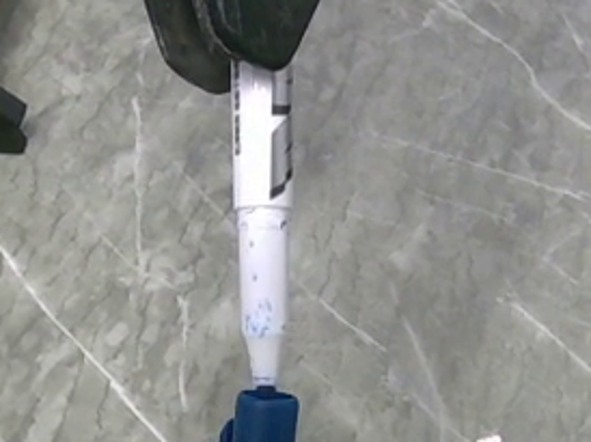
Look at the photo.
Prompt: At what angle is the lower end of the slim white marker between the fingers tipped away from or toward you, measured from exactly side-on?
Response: 2° toward

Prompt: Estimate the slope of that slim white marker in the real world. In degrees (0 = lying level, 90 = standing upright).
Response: 38°

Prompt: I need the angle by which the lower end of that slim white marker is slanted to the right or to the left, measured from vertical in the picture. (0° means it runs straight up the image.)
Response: 0°

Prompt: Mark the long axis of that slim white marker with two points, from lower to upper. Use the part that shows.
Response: (x=263, y=386) and (x=262, y=63)

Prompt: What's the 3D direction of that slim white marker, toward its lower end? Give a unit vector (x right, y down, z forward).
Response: [0.00, 1.00, -0.05]

